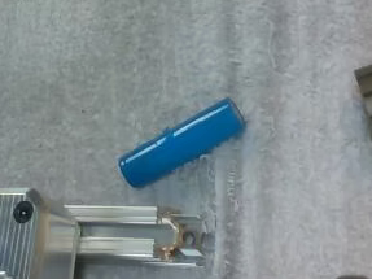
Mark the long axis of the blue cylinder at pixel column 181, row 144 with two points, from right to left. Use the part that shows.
column 239, row 112 and column 123, row 176
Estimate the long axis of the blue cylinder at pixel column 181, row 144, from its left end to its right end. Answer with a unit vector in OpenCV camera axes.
[0.85, -0.48, -0.21]
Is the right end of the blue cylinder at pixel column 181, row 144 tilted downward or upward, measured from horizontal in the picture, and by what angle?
29 degrees upward
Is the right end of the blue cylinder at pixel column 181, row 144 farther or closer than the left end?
closer
